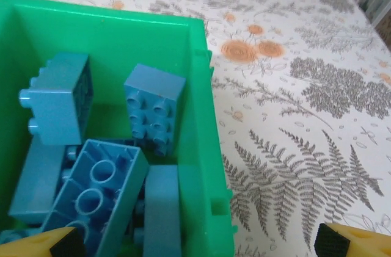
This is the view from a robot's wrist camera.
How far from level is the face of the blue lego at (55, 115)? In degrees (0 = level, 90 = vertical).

73 deg

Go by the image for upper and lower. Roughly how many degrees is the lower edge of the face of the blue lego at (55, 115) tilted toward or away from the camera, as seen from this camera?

Away by 35 deg

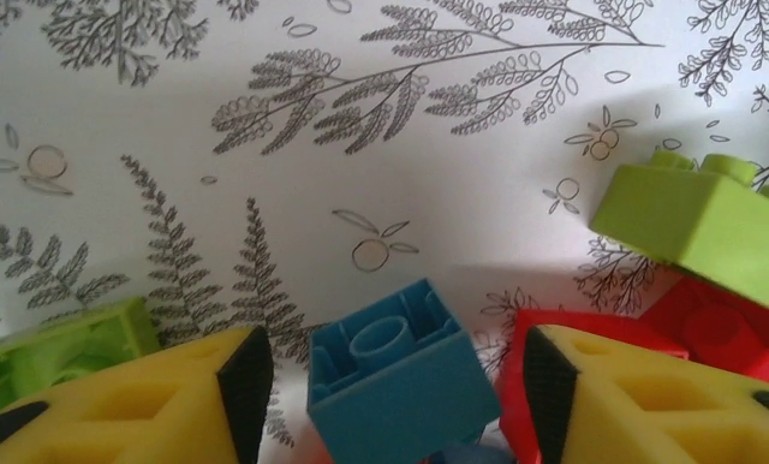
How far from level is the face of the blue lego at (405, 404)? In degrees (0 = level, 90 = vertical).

2 deg

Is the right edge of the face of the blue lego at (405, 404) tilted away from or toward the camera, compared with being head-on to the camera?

Away

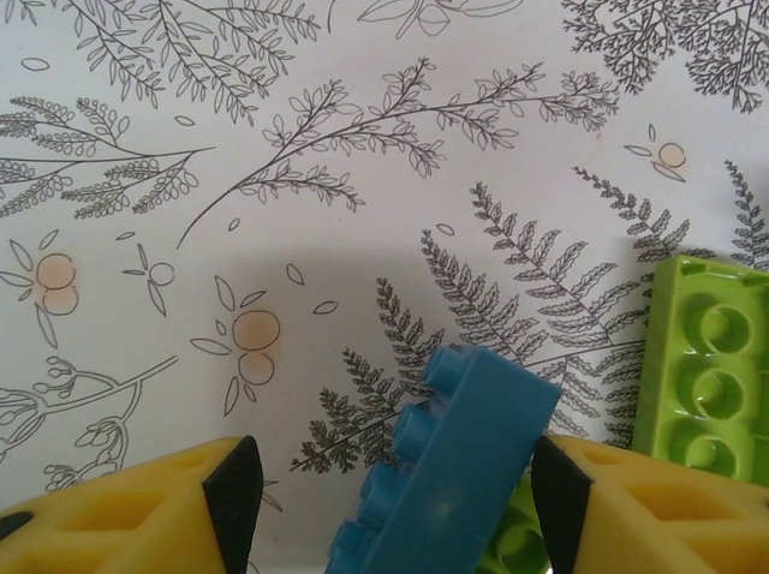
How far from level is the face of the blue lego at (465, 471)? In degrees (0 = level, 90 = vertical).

3 deg

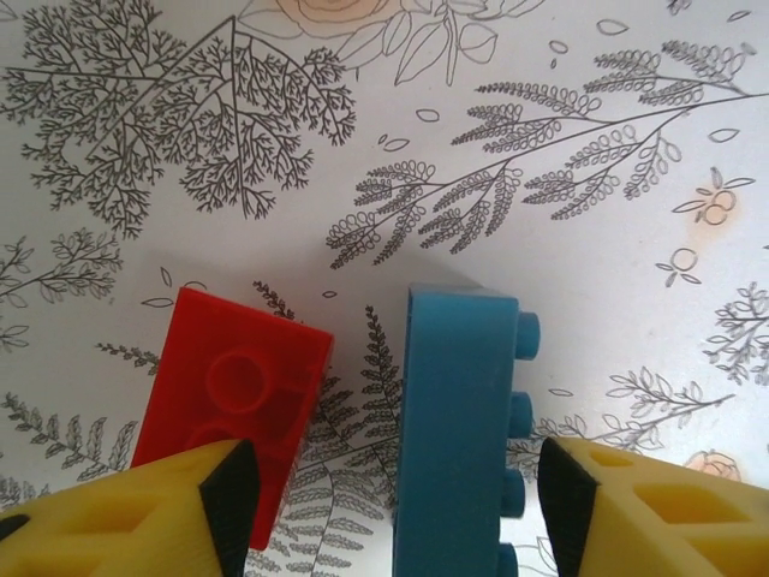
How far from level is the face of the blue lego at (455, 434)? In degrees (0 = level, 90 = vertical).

2 deg

